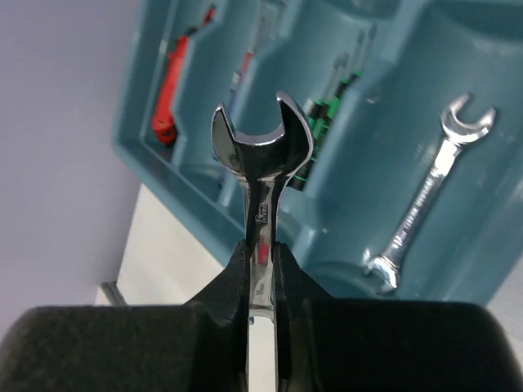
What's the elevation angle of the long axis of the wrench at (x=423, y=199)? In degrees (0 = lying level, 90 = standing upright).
0°
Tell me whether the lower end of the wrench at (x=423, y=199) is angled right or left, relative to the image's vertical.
Left
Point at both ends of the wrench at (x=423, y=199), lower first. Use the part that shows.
(x=374, y=291) and (x=479, y=96)
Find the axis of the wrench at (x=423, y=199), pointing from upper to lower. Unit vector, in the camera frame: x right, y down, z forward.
(-0.35, 0.90, 0.27)
